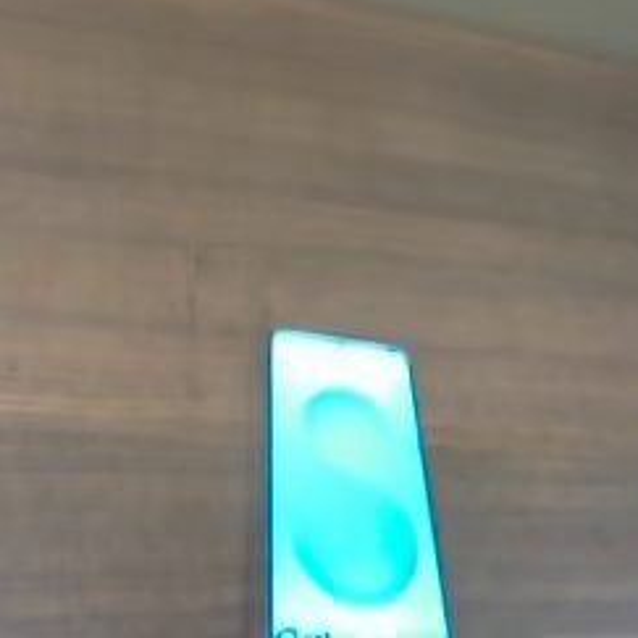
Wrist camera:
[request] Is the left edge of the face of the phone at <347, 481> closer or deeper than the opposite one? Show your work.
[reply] Normal (right, down, forward): (0.28, -0.62, -0.73)
Result: Closer.
